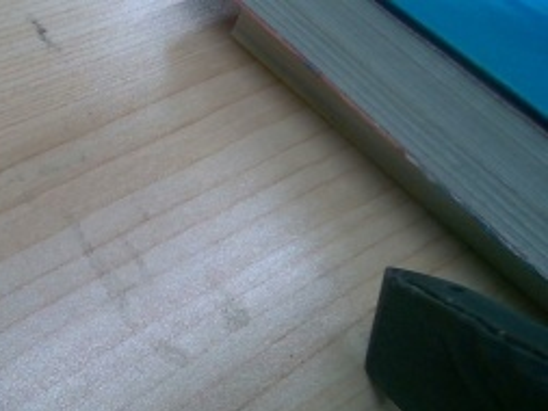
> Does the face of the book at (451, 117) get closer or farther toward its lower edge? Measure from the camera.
Farther.
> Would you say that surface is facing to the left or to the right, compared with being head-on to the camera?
To the left.
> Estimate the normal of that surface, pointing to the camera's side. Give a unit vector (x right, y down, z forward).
(-0.76, 0.42, -0.49)
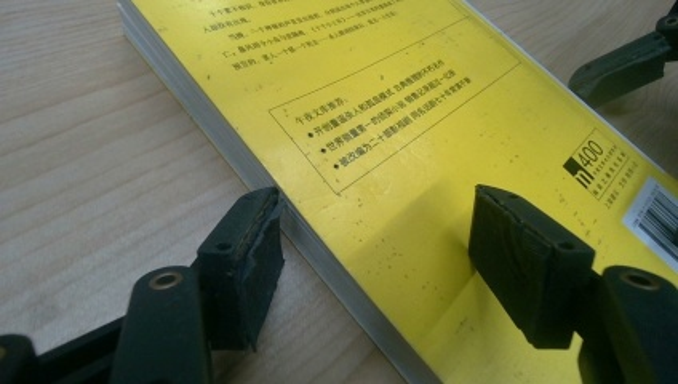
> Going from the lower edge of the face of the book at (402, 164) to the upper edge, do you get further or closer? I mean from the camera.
Further.
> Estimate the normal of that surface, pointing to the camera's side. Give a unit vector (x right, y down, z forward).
(0.27, -0.44, -0.86)
